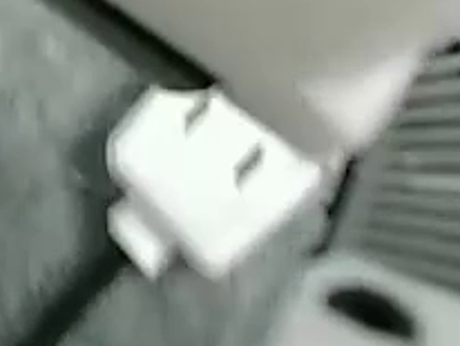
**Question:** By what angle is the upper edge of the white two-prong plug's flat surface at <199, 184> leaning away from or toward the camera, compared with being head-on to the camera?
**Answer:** 7 degrees away

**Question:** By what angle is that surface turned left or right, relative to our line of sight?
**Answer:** 2 degrees left

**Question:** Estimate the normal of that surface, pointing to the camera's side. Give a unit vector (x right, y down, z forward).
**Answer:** (0.00, -0.13, -0.99)

